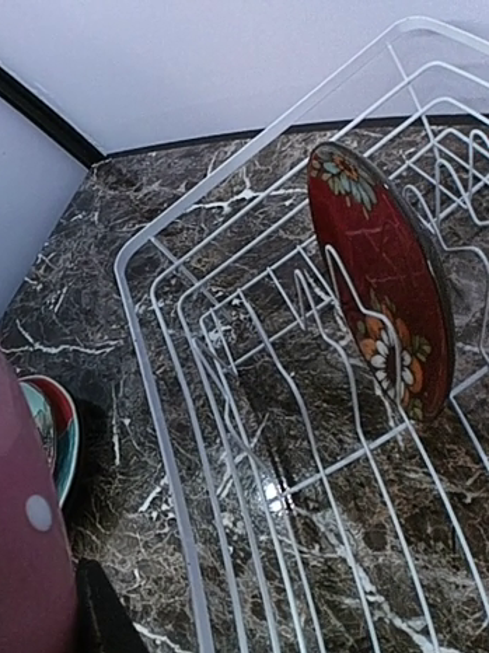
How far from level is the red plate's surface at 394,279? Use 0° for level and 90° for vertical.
72 degrees

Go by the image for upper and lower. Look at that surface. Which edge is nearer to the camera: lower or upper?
the upper edge

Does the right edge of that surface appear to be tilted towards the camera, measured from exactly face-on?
yes

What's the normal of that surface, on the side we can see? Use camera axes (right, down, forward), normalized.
x=-0.92, y=0.39, z=-0.09

